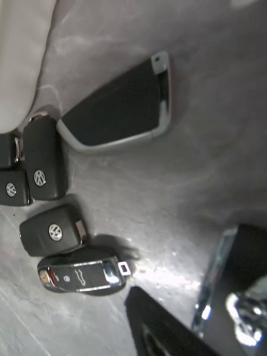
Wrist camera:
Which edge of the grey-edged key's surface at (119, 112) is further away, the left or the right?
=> The left edge.
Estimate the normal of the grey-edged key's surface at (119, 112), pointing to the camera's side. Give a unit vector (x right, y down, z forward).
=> x=-0.26, y=0.09, z=-0.96
